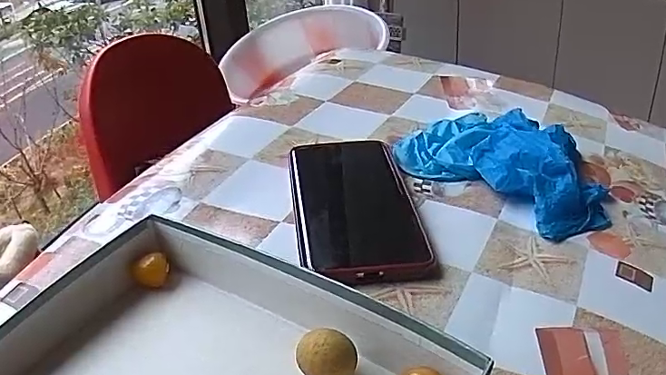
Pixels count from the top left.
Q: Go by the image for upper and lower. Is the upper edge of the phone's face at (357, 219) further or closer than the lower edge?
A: Further
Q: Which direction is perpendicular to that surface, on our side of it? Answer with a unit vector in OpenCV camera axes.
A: x=-0.05, y=-0.86, z=-0.51
